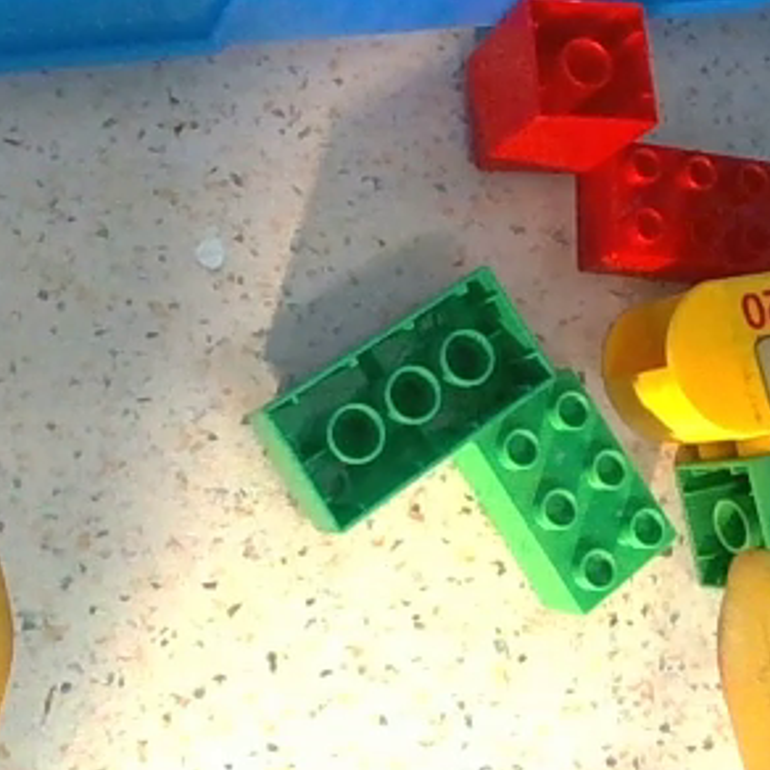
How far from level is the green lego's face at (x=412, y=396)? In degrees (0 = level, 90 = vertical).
7°
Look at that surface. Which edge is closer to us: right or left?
The left edge
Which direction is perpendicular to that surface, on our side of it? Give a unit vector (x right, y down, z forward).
(0.22, -0.18, -0.96)
